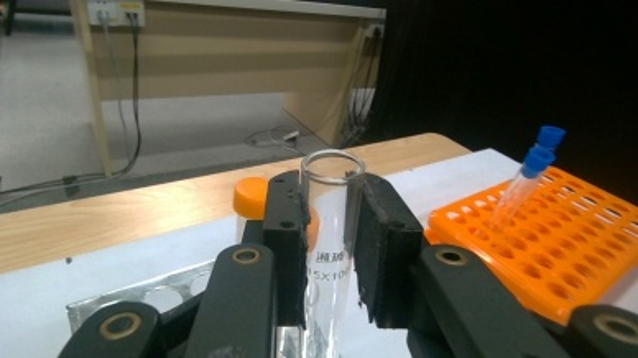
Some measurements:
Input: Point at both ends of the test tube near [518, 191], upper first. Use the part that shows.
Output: [545, 149] and [493, 230]
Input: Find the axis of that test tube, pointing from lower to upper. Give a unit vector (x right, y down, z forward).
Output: (0.06, -0.73, -0.68)
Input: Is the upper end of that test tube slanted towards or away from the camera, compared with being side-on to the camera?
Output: Towards
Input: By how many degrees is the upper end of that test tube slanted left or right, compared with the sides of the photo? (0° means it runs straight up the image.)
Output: Right by 33°
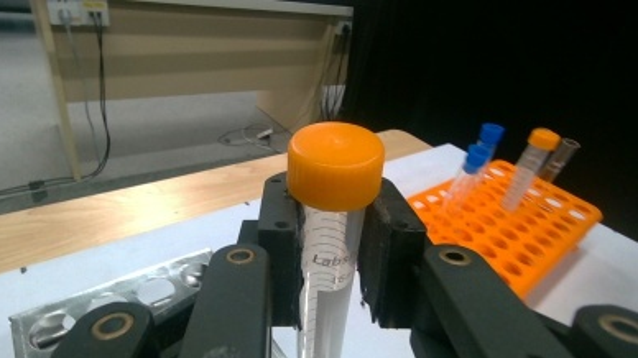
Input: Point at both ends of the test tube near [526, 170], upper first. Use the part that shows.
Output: [548, 129] and [506, 209]
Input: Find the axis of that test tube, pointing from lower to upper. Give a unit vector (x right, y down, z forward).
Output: (0.13, -0.85, -0.52)
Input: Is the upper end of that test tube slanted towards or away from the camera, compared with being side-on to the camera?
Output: Towards
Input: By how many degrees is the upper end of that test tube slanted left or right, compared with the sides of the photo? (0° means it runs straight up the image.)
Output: Right by 28°
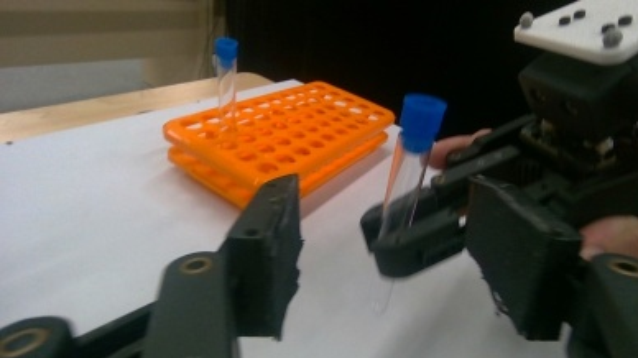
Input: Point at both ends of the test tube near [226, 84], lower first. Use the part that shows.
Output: [227, 129] and [225, 38]
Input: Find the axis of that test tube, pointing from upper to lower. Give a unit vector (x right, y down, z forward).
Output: (-0.18, 0.65, 0.74)
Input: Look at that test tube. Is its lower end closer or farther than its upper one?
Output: Farther
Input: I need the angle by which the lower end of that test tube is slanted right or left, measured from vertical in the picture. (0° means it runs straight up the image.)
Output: Right by 1°
